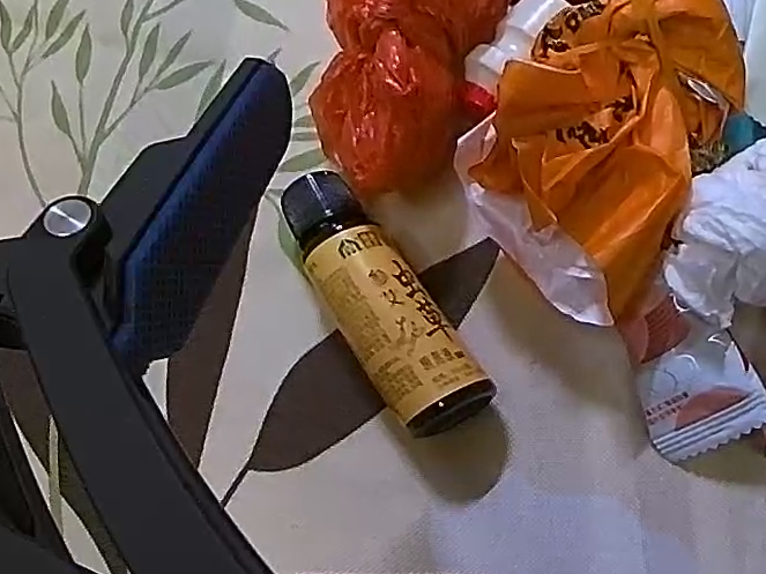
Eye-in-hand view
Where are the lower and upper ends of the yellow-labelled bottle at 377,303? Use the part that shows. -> 462,422 and 301,177
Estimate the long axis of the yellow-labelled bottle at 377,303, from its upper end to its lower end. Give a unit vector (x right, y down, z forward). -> (0.47, 0.78, -0.40)
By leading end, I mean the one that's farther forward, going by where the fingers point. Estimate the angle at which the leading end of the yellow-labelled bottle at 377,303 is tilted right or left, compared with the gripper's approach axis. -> 40 degrees left
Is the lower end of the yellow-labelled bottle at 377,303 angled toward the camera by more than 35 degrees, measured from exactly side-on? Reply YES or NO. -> NO
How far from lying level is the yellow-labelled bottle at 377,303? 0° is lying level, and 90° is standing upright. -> 3 degrees
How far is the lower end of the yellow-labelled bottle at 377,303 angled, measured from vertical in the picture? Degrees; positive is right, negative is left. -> 33
